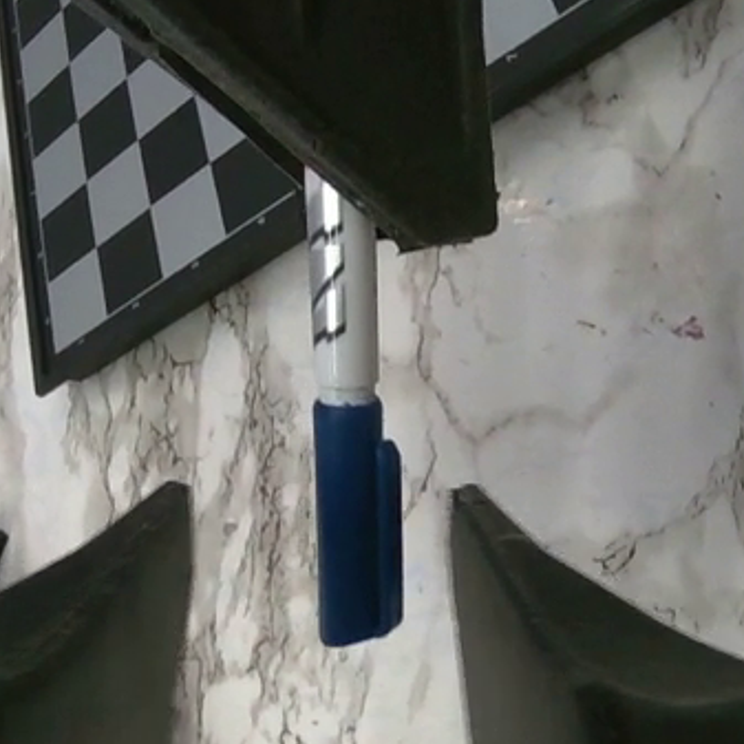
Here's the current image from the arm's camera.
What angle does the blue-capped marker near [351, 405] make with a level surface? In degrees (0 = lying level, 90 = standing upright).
18 degrees
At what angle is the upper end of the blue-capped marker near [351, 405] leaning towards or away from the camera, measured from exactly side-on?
7 degrees towards
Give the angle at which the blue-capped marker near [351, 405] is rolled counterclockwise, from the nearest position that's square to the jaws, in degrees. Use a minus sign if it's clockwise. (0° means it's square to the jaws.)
7
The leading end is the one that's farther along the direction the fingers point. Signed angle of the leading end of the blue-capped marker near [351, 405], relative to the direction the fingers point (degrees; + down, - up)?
-46
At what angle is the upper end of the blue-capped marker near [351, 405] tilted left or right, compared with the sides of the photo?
5 degrees left
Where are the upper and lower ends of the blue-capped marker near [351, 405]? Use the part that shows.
[329, 169] and [372, 643]
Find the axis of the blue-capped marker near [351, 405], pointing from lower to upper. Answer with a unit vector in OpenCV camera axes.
[-0.09, -0.99, -0.08]
